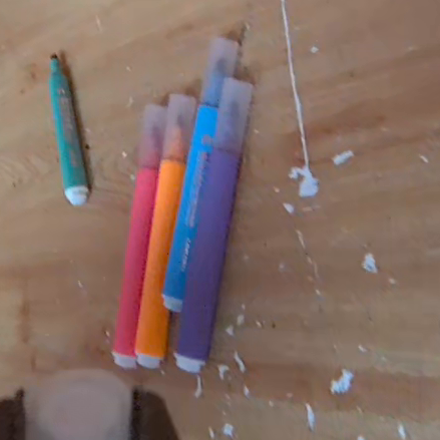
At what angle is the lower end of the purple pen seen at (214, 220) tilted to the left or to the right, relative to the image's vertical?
to the left by 9°
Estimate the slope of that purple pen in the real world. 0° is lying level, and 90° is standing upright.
0°
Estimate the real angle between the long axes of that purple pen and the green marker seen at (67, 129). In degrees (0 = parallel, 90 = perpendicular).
38°
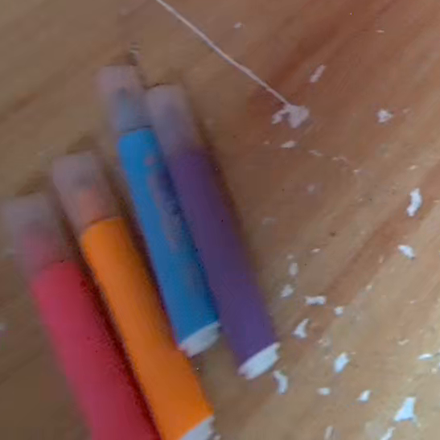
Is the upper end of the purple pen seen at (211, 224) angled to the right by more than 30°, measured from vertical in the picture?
no
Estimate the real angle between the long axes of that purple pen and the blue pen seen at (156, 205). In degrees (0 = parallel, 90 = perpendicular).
1°
